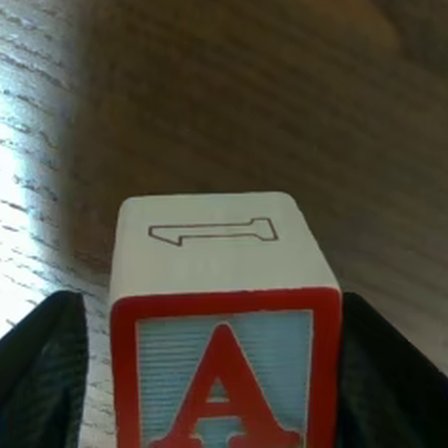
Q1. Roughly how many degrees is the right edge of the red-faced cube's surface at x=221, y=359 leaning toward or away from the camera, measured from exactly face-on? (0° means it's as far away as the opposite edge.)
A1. 8 deg away.

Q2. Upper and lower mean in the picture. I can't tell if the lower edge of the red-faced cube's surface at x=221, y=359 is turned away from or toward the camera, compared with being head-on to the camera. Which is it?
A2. Away.

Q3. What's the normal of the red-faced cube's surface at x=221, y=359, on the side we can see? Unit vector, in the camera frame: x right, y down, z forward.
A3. [0.12, 0.34, -0.93]

